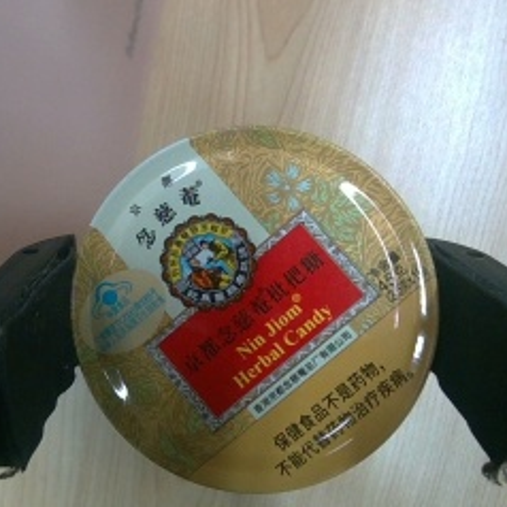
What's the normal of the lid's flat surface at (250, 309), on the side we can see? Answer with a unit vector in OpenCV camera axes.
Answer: [0.01, 0.09, -1.00]
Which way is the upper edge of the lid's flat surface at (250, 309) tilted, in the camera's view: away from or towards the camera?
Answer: towards
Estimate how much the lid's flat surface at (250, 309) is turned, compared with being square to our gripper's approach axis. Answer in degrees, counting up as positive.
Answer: 13
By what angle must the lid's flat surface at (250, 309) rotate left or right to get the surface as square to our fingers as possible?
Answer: turn it 6 degrees right
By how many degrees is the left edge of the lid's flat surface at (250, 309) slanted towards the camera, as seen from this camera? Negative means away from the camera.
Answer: 0
